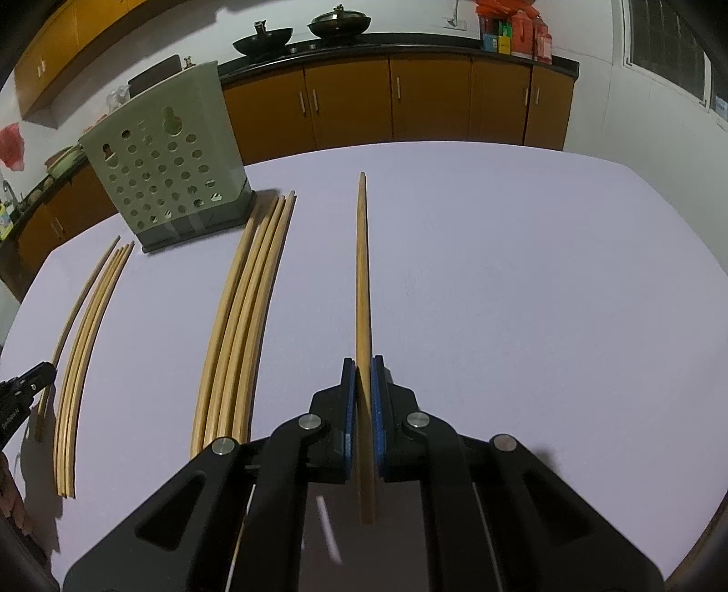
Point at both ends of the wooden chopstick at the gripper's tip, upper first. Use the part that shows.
(x=361, y=172) and (x=366, y=524)
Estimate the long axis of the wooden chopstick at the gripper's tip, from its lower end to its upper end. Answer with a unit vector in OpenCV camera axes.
x=-0.01, y=-0.75, z=0.66
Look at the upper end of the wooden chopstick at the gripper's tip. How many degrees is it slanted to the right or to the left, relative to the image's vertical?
To the left by 1°
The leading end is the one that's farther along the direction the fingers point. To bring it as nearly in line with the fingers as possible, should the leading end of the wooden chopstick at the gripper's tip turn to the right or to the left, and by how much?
Turn it to the right by 1°
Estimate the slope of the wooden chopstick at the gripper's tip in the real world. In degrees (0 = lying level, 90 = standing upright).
2°
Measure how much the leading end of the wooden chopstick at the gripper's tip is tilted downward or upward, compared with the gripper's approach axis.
Upward by 34°
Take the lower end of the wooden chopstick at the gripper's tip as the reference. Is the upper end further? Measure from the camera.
Yes
